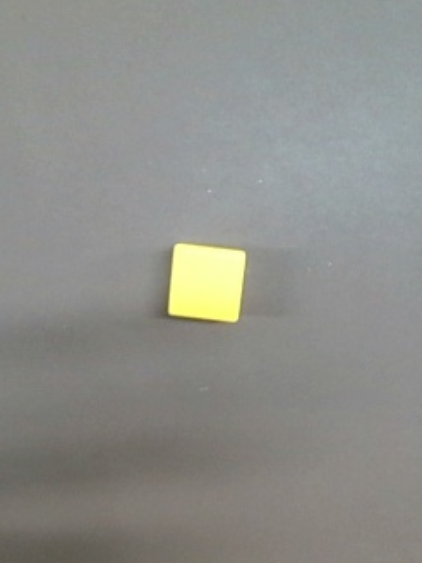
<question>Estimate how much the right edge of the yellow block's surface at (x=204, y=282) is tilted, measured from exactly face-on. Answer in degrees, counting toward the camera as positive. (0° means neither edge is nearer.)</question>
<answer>-2</answer>
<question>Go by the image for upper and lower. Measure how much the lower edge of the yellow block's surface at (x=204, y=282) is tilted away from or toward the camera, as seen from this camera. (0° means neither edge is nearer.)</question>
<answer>Away by 6°.</answer>
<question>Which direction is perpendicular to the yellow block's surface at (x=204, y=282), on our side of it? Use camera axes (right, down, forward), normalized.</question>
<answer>x=0.05, y=0.11, z=-0.99</answer>
